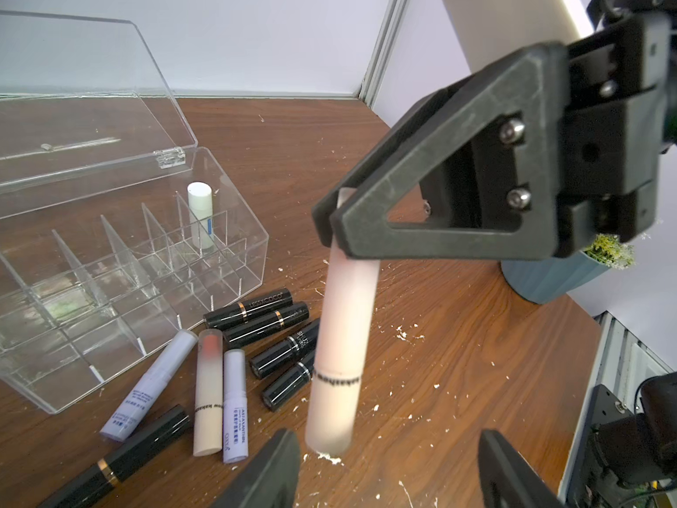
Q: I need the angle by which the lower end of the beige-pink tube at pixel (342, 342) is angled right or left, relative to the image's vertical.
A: 9 degrees left
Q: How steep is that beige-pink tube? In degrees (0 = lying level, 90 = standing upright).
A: 48 degrees
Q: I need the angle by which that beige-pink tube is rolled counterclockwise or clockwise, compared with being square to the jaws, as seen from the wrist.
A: 11 degrees clockwise
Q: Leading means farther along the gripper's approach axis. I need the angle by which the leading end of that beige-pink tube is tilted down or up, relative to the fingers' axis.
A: 70 degrees up
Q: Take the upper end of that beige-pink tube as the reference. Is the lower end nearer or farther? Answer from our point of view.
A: Farther
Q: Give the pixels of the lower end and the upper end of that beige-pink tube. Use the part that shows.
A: (324, 455) and (358, 246)
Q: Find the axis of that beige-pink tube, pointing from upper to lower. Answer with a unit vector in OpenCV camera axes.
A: x=-0.16, y=0.98, z=0.10
